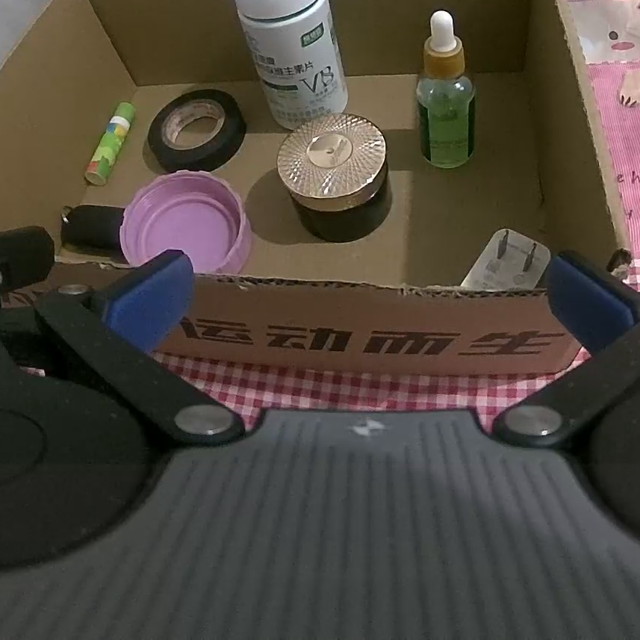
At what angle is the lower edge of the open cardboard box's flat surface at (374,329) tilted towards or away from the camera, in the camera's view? away from the camera by 71 degrees
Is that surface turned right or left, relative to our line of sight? left
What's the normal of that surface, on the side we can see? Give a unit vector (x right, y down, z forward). (-0.13, 0.94, -0.33)
